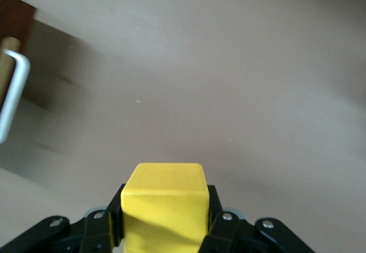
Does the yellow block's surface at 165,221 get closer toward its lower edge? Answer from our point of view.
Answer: nope
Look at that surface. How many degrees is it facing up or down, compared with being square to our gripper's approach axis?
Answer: down by 2 deg
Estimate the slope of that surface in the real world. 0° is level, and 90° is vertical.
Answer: 3 deg
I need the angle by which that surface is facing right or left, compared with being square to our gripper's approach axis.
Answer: left by 1 deg
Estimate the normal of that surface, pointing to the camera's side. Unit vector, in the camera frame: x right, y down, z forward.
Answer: (-0.01, 0.19, -0.98)
